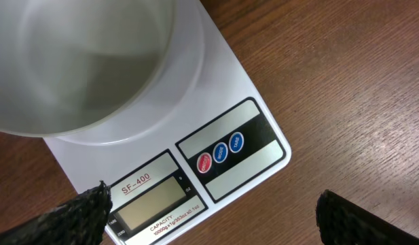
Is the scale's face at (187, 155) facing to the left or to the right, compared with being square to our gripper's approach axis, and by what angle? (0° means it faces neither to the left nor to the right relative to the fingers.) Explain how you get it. Normal (right, down, forward): x=0.05, y=0.05, z=-1.00
Fingers: x=0.04, y=-0.44, z=0.90
Result: To the right by 5 degrees.
